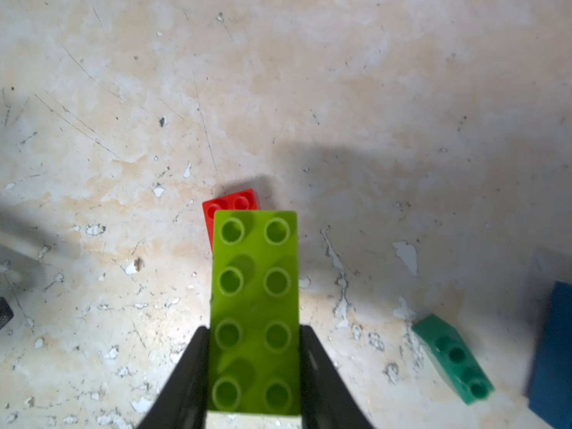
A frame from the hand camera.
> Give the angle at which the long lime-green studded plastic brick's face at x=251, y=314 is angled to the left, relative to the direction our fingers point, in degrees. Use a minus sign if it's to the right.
5
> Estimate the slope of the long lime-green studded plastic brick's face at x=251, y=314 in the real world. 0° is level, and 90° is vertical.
10°
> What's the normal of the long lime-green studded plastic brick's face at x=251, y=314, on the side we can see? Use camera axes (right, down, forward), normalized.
(0.07, -0.17, -0.98)
